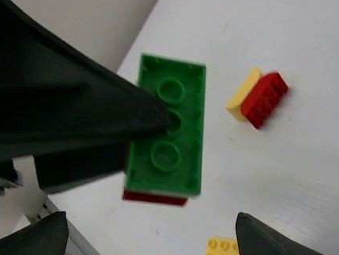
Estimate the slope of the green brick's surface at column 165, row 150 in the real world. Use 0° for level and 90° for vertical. 51 degrees
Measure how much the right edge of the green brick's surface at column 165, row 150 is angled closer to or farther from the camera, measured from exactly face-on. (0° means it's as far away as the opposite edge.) farther by 7 degrees
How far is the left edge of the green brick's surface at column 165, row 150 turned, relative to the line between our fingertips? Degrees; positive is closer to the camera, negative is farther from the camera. 7
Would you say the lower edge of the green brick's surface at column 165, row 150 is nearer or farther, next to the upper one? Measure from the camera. nearer
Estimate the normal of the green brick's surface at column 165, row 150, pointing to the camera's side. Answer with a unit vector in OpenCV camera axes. x=0.13, y=-0.37, z=-0.92
